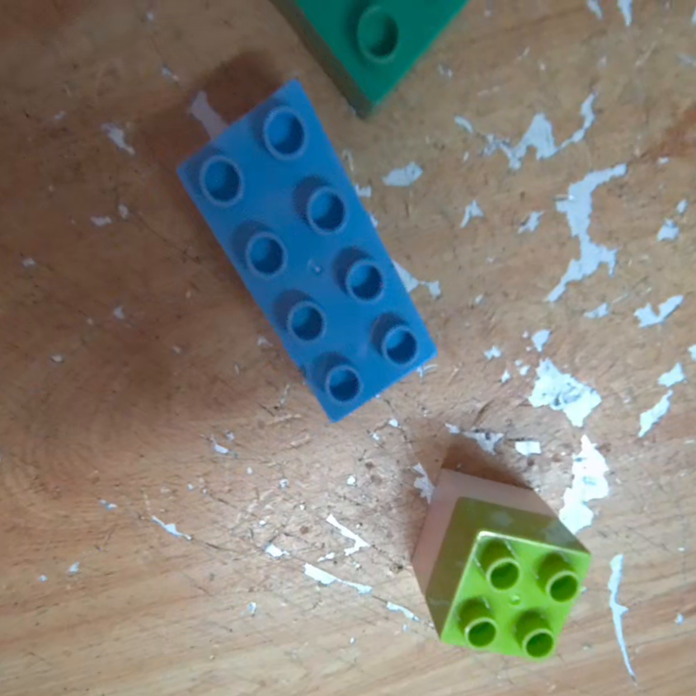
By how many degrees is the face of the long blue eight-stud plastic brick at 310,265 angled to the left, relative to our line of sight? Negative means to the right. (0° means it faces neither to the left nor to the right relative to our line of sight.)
0
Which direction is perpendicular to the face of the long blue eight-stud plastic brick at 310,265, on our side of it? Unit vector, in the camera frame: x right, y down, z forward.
[0.06, 0.17, -0.98]
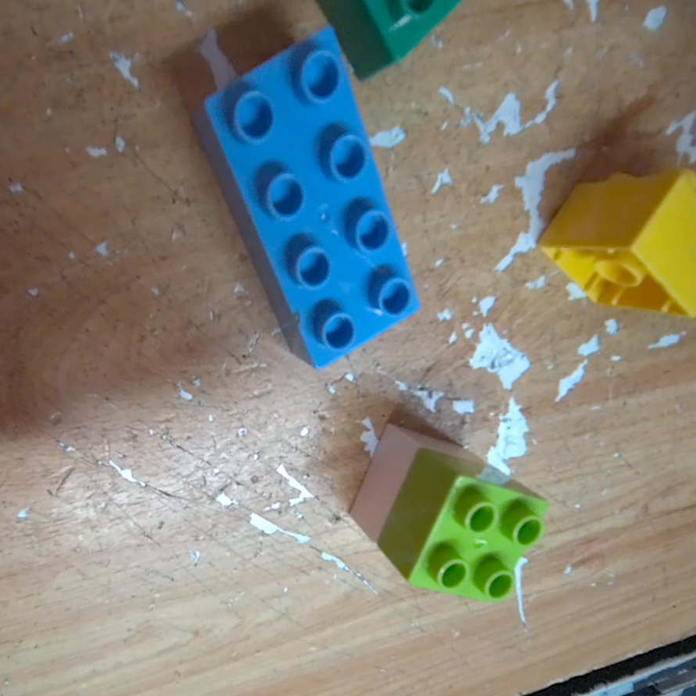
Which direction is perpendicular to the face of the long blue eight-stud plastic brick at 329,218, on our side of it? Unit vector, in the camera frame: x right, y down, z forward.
[0.39, 0.20, -0.90]
